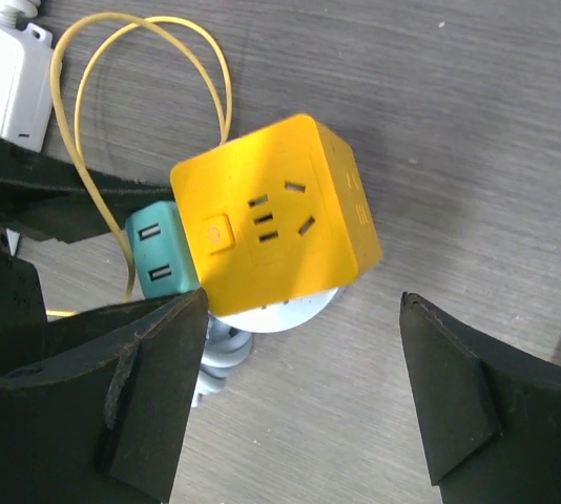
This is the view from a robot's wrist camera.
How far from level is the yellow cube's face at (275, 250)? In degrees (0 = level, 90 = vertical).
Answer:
7 degrees.
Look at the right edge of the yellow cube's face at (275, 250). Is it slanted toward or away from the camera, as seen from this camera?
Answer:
Toward.
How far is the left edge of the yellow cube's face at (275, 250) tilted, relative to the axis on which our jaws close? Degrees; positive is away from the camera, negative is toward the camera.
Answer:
16
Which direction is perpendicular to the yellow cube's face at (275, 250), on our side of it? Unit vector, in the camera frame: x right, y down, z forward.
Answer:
(-0.35, 0.07, -0.93)
